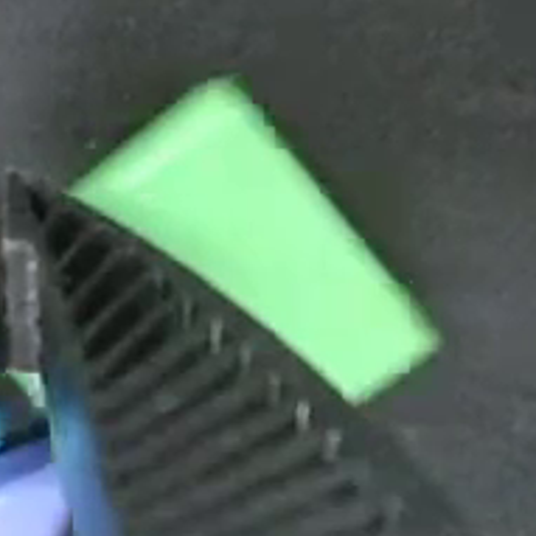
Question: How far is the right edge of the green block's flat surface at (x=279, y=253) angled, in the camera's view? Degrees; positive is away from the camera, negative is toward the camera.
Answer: 8

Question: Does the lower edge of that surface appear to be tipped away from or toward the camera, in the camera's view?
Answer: away from the camera

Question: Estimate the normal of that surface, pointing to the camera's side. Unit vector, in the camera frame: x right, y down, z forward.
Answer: (0.13, 0.32, -0.94)

